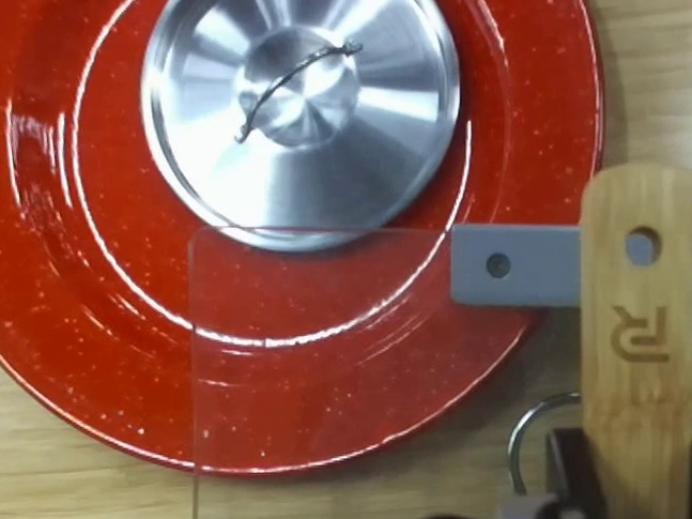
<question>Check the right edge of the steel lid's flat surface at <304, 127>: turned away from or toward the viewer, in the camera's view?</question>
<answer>toward</answer>
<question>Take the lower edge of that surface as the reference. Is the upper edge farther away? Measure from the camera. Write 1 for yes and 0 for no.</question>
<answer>1</answer>
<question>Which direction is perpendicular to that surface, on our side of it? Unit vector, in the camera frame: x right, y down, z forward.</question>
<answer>x=-0.25, y=-0.17, z=-0.95</answer>
